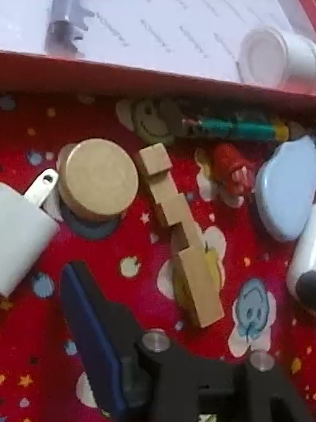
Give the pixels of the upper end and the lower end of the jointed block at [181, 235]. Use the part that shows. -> [148, 146] and [206, 326]
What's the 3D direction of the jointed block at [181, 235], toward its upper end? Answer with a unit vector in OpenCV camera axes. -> (-0.35, -0.93, 0.07)
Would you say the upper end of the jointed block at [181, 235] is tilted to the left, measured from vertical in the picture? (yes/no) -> Yes.
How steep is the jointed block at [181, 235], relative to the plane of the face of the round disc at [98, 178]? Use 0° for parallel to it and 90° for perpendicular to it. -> 0 deg.
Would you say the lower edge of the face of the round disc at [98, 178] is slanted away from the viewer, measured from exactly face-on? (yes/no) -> No.
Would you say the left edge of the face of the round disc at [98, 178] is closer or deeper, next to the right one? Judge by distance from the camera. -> Closer.
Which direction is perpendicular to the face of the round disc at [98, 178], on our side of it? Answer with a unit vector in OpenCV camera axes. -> (0.50, -0.26, -0.82)
